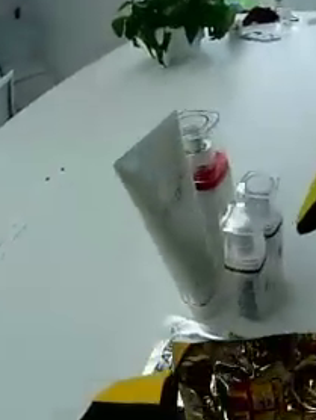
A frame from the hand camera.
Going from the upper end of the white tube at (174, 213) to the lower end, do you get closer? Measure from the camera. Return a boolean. False
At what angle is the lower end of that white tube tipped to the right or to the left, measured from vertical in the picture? To the right by 22°.
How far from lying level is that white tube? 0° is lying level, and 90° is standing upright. 87°.
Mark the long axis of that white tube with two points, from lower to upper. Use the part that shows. (212, 301) and (139, 124)
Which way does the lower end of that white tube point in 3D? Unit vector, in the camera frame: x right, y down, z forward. x=0.34, y=0.74, z=0.58
